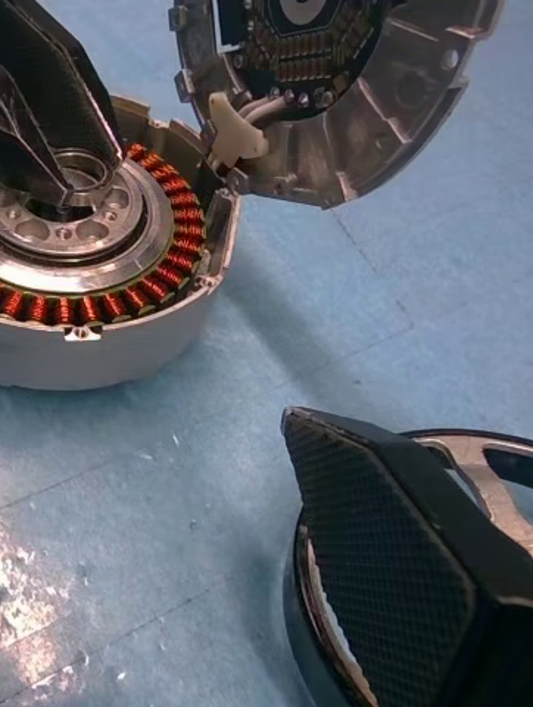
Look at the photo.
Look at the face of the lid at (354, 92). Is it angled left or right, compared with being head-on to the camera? Left
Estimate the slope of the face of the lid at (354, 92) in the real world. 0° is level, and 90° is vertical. 86 deg
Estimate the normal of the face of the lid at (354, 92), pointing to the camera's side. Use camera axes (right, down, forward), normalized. x=-0.82, y=0.20, z=-0.54
